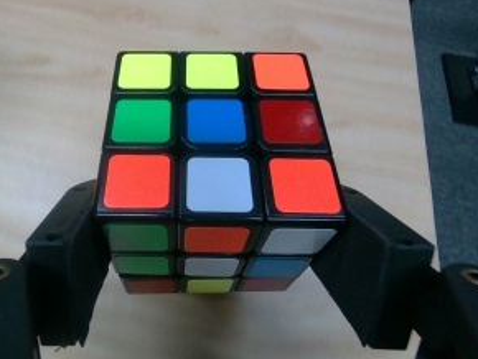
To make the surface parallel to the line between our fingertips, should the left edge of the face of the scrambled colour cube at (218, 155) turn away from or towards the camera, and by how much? Turn it towards the camera by 1 deg
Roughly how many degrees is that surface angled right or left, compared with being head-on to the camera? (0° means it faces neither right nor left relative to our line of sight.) Right by 6 deg
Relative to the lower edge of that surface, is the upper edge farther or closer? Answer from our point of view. Farther
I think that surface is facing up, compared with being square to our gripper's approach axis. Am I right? Yes
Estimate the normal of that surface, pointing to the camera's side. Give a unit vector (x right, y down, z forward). [0.15, -0.47, -0.87]
